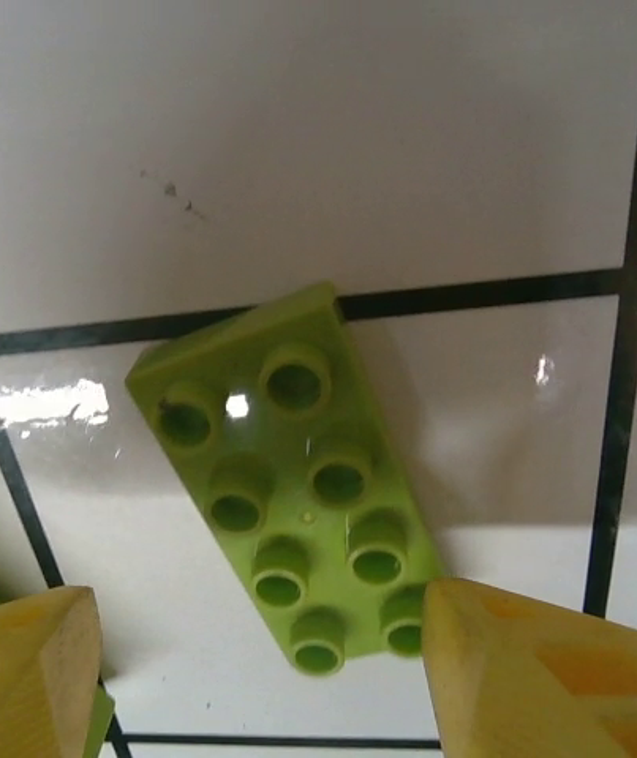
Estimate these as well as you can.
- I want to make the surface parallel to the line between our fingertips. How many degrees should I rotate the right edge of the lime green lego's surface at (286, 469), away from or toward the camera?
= turn it 5° away from the camera
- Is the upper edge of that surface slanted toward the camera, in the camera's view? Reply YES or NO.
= YES
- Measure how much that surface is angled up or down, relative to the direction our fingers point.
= 2° down
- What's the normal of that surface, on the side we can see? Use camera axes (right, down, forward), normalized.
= x=0.02, y=0.47, z=-0.88
